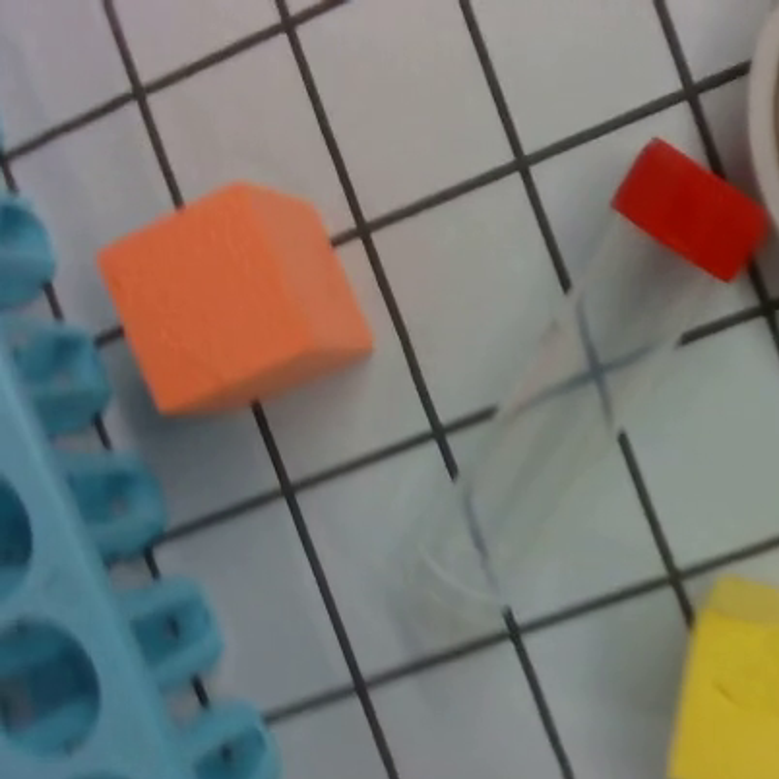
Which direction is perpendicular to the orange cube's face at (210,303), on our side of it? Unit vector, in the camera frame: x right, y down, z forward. x=-0.39, y=-0.01, z=-0.92
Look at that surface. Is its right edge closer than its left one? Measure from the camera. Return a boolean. True
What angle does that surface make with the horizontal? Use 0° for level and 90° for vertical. 1 degree.
